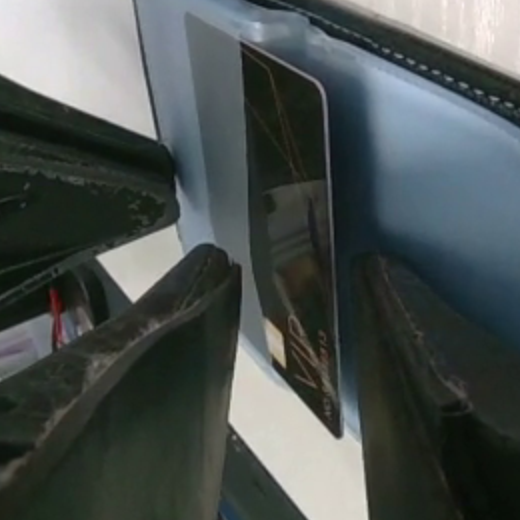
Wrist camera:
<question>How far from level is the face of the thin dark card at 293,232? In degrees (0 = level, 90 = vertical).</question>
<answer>1 degree</answer>
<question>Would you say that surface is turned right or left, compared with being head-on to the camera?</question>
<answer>Left</answer>
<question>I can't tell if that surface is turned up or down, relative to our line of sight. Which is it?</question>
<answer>Down</answer>
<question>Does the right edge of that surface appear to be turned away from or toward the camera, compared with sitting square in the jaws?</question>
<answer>Toward</answer>
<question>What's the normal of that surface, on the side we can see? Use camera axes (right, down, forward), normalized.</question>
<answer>x=-0.85, y=0.37, z=-0.37</answer>
